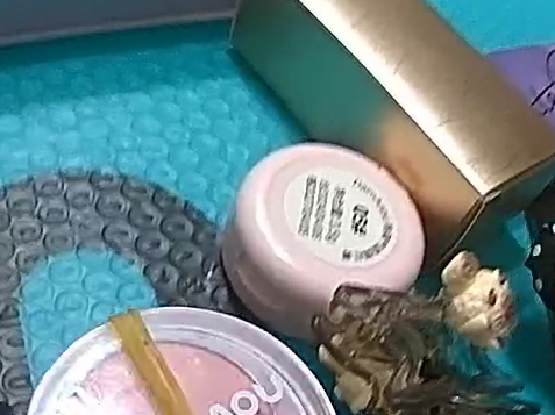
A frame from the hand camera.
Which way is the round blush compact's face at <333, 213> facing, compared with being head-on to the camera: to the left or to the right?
to the right
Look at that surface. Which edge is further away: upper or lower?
the upper edge
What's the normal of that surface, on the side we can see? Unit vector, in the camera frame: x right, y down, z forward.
x=0.26, y=-0.58, z=-0.77
